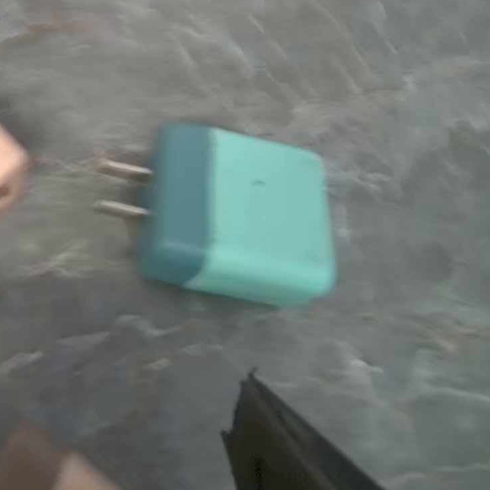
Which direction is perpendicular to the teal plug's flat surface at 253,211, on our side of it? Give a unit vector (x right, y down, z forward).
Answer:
x=0.40, y=-0.29, z=-0.87
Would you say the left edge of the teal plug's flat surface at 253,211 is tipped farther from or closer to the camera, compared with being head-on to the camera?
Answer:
closer to the camera
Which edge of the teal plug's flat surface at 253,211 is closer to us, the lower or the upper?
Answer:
the lower edge
